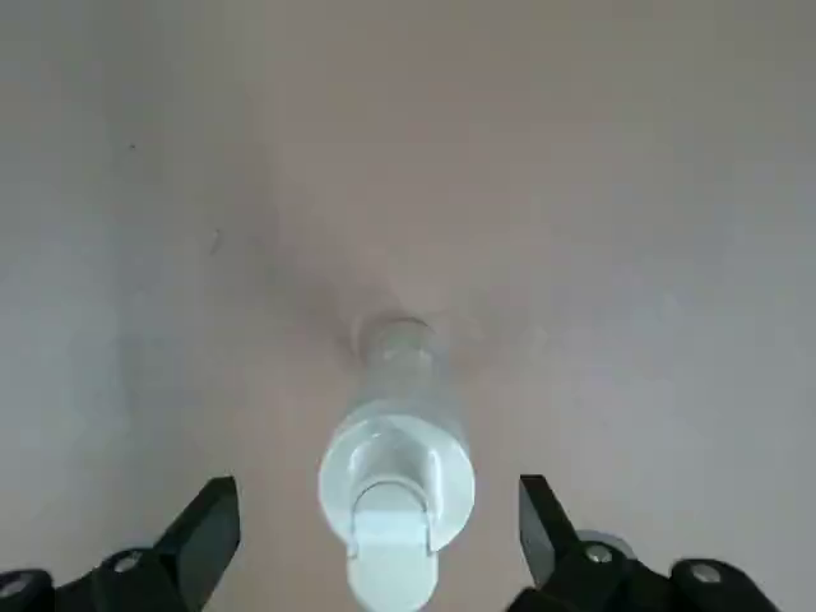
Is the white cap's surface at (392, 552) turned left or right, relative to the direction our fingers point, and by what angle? 1 deg left
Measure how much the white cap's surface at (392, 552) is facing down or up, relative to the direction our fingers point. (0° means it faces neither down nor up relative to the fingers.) 5 deg up
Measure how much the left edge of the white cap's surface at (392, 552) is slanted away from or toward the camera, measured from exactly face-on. 3 deg away
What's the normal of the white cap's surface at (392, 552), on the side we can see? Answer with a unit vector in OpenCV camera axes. [-0.02, 0.03, -1.00]
